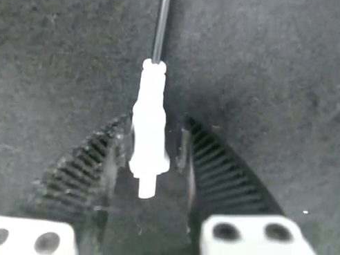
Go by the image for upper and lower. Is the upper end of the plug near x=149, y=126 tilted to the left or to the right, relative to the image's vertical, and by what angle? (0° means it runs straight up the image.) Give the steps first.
Ends: upper x=152, y=59; lower x=146, y=198
Result: 2° right
